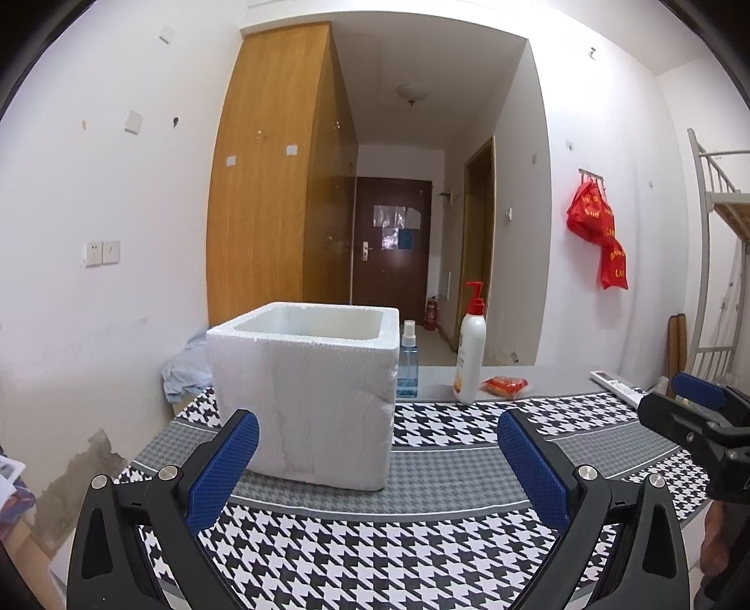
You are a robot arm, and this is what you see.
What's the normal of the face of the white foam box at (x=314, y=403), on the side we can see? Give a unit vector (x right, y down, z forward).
[-0.06, 0.17, -0.98]
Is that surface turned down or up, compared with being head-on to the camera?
Down.
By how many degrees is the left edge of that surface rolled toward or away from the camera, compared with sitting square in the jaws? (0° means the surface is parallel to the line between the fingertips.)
4° away.
